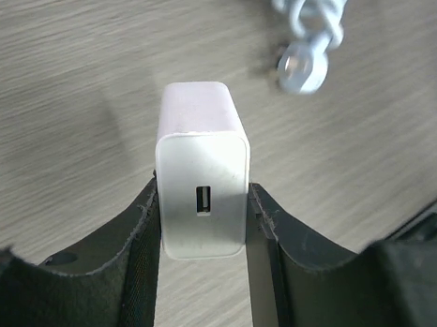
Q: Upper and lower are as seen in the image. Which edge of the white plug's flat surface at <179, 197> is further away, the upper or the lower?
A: lower
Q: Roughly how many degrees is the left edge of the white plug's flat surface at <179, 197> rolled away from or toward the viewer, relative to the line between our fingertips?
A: toward by 5°
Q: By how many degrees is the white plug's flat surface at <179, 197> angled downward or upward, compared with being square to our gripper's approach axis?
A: up by 27°
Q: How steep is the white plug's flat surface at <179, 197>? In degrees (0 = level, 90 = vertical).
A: 28°
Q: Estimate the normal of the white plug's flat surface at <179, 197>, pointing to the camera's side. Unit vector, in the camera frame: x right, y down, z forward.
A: [0.11, 0.45, -0.89]
